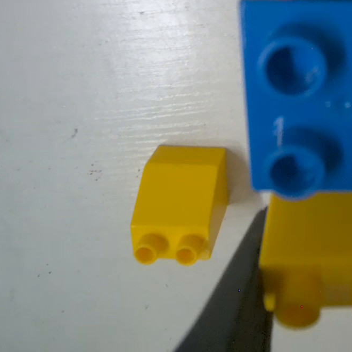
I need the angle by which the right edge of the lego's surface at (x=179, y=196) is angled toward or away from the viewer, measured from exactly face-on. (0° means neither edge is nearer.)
Toward by 15 deg

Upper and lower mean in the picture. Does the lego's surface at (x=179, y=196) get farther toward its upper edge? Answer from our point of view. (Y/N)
Y

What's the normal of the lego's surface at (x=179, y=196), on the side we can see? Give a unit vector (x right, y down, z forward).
(-0.27, -0.26, -0.93)

